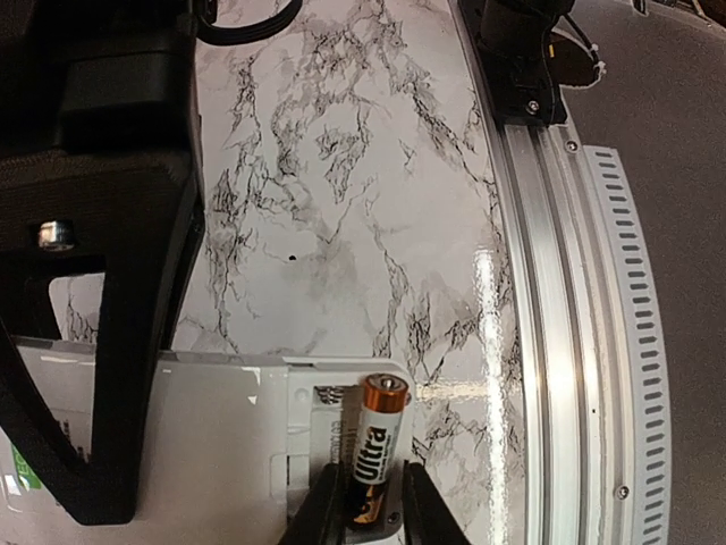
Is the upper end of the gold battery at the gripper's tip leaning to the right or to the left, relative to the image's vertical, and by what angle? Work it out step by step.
Ends: upper (387, 374); lower (362, 525)
Result: 9° to the right

